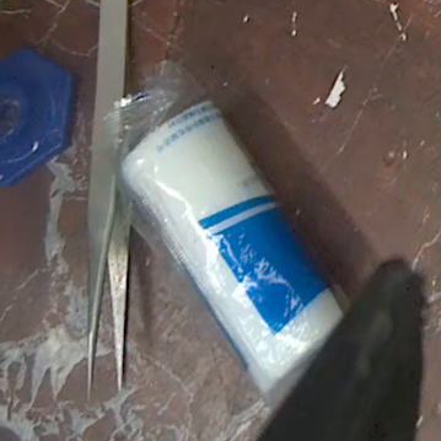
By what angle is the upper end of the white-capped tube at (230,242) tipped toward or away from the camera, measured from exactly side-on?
11° away.

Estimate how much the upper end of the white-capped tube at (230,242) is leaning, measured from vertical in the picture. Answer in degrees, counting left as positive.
33

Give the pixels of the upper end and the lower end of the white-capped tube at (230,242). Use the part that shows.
(156,126) and (306,360)

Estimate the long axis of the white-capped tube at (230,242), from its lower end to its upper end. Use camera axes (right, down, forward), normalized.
[-0.57, -0.79, 0.21]

